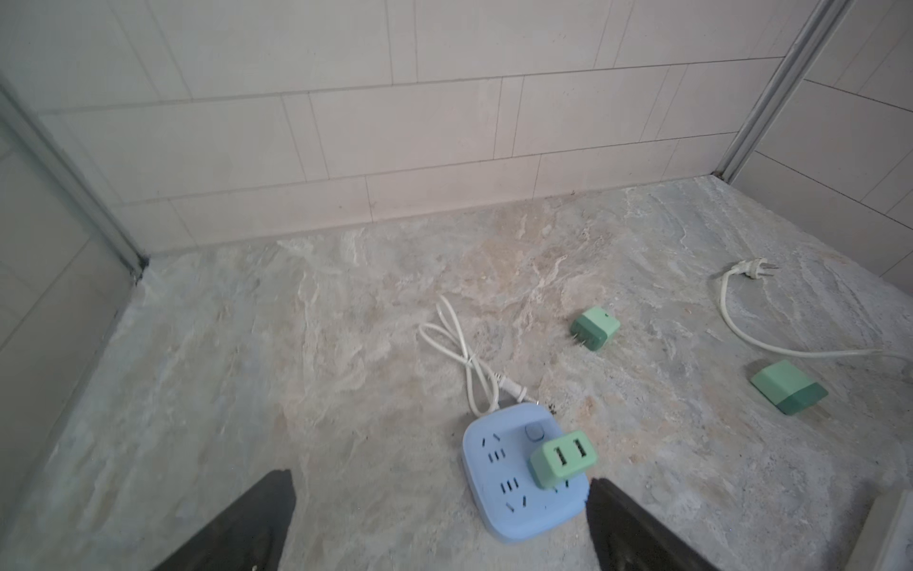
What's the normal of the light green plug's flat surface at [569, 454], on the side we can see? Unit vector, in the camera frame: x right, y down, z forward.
[0.10, -0.63, -0.77]
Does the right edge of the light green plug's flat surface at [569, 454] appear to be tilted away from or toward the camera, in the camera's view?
Away
